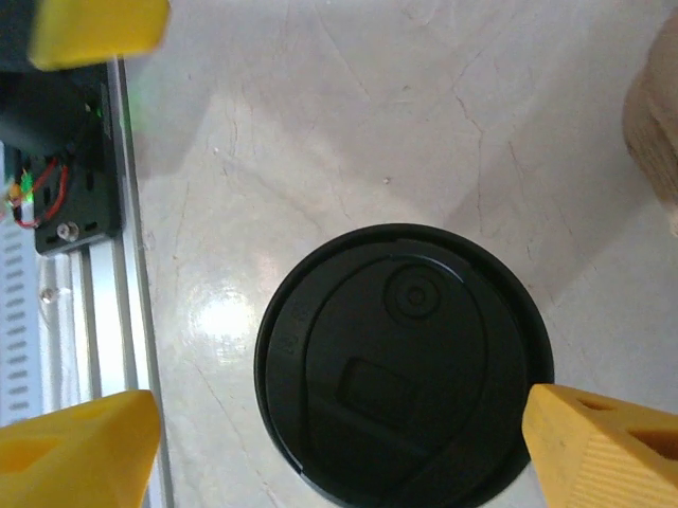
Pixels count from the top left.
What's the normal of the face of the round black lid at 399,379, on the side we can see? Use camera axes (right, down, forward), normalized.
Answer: x=-0.15, y=-0.23, z=-0.96
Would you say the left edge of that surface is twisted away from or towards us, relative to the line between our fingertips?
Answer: away
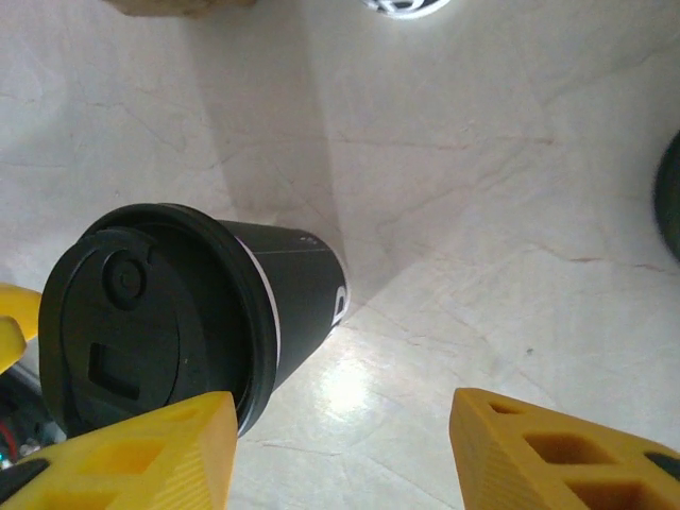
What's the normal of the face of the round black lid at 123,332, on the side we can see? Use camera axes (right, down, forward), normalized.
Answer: x=-0.35, y=0.07, z=-0.93
